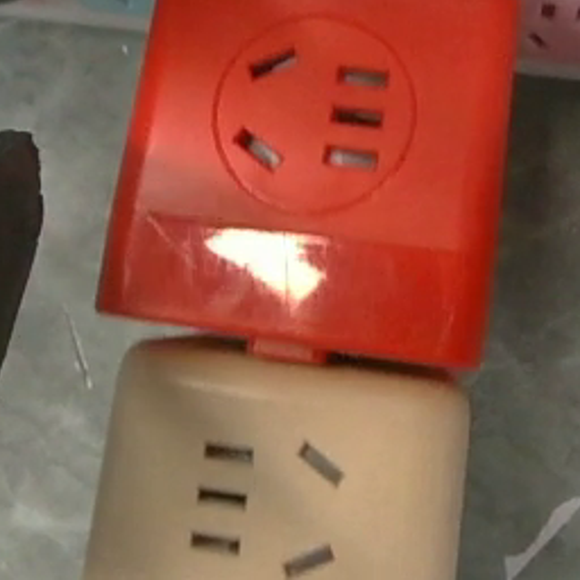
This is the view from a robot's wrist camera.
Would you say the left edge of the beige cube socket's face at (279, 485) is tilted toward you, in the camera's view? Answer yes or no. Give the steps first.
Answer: Normal (right, down, forward): x=-0.16, y=0.05, z=-0.99
Result: no
